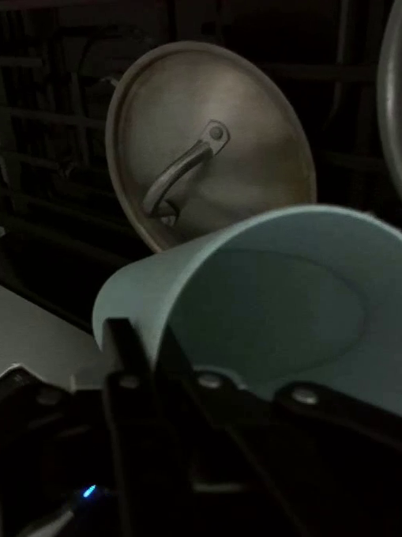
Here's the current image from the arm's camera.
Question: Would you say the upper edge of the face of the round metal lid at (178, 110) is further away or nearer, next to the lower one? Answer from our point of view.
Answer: nearer

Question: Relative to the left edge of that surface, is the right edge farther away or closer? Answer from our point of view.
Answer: closer

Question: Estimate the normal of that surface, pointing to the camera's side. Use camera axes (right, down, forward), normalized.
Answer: (-0.62, 0.39, -0.68)

